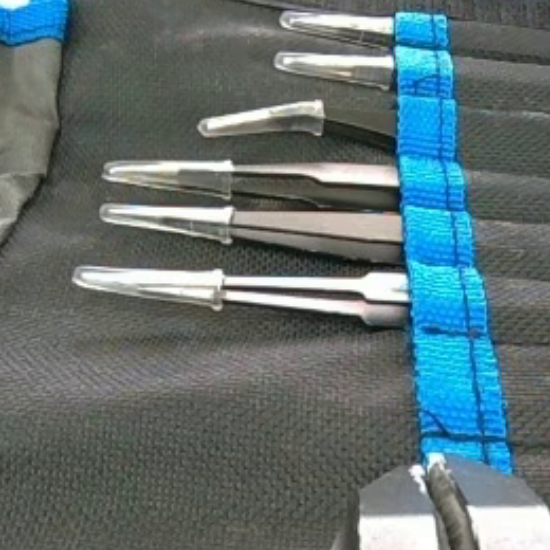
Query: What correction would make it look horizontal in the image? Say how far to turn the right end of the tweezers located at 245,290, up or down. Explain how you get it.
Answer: Ends: right 409,301; left 72,280
Result: turn it 4 deg up
